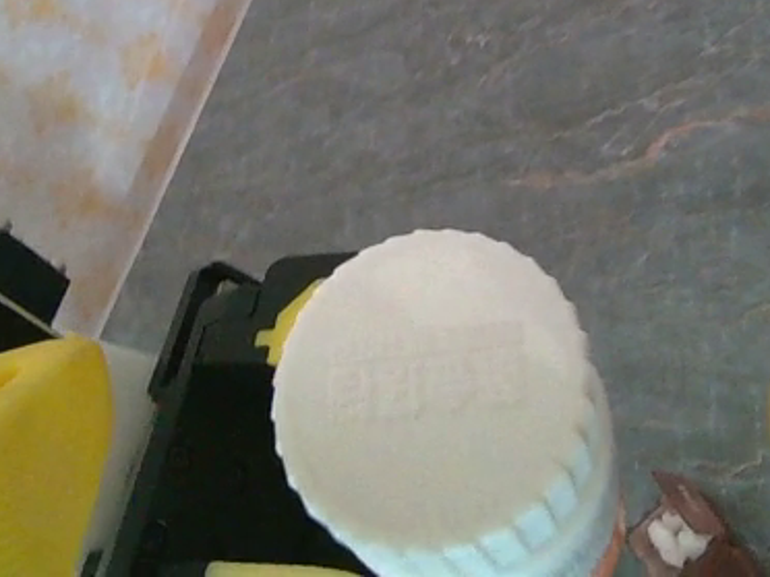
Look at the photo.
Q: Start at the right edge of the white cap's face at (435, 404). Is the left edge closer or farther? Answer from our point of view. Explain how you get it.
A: Normal (right, down, forward): x=-0.25, y=-0.38, z=-0.89
Result: Farther
